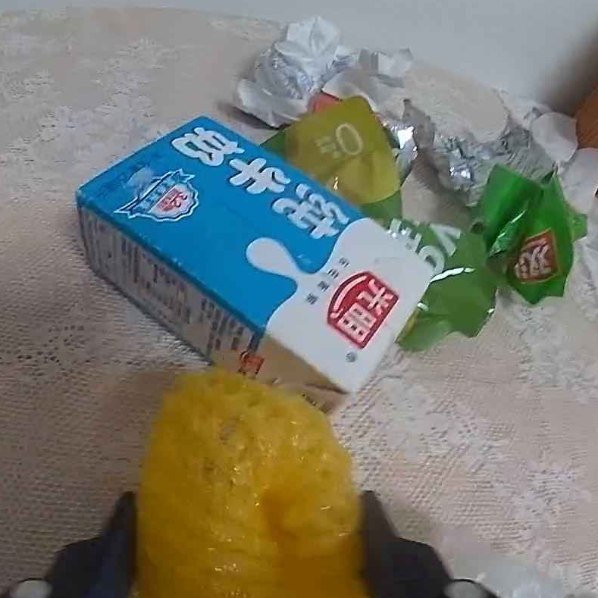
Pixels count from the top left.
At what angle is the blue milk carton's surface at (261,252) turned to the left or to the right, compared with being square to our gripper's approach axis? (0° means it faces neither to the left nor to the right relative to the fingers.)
12° to the right
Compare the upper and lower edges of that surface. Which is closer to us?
The lower edge
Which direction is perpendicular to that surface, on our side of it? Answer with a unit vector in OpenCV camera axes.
(0.27, -0.53, -0.80)
